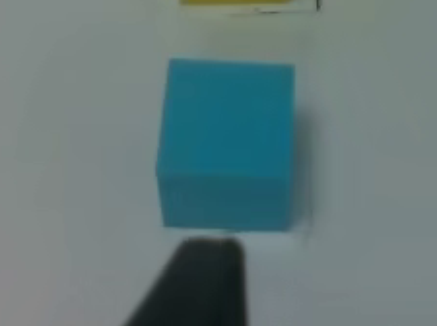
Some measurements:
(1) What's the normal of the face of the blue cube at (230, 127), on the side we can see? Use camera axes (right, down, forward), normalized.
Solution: (-0.02, -0.43, -0.90)
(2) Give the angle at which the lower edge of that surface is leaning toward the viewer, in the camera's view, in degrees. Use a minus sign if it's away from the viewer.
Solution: 27
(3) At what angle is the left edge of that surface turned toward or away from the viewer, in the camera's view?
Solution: 0°
